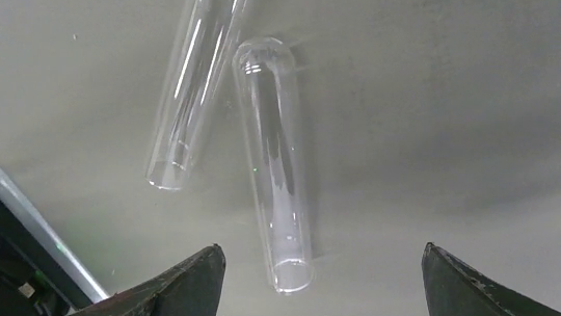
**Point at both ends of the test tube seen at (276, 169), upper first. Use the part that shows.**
(263, 38) and (290, 293)

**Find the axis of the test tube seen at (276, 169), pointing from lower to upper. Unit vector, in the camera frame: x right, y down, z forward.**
x=-0.08, y=-0.88, z=-0.47

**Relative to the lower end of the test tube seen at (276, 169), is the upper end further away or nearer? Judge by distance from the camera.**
nearer

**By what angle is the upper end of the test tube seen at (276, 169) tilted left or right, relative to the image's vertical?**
6 degrees left

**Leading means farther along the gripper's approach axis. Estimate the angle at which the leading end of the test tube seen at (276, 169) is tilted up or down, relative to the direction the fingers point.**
74 degrees up

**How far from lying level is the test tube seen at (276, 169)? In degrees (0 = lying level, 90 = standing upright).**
0 degrees

